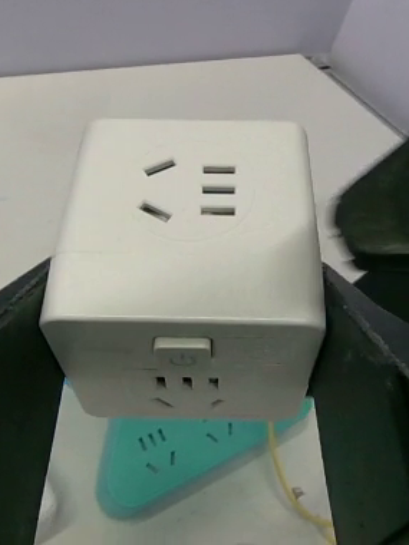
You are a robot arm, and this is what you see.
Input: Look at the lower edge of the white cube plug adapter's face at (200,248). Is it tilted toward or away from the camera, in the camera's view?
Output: Toward.
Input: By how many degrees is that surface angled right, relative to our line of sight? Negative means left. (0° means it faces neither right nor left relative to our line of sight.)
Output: -1
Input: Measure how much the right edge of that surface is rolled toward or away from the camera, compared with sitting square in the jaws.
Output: 0°.
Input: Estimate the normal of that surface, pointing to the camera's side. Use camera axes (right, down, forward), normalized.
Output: [-0.01, -0.51, -0.86]
